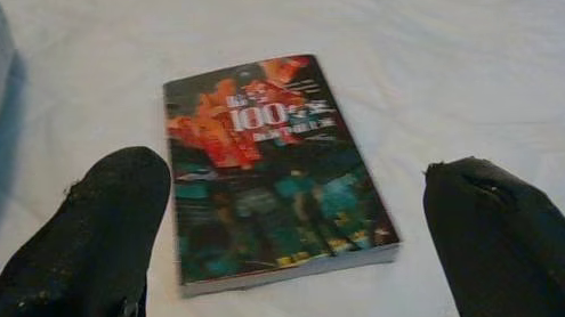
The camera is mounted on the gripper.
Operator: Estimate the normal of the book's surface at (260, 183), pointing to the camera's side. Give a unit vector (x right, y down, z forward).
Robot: x=-0.01, y=-0.64, z=-0.76
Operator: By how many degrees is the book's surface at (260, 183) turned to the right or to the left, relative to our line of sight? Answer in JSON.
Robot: {"direction": "left", "degrees": 3}
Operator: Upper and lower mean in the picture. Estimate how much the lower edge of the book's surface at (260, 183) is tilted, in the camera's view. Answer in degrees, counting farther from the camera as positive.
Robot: -37
